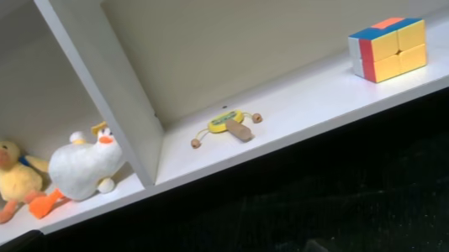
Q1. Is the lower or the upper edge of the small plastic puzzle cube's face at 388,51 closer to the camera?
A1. upper

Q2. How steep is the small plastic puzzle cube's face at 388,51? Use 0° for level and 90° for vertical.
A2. 84 degrees

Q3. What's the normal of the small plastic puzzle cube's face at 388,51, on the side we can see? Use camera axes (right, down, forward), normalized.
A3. (0.00, 0.37, -0.93)

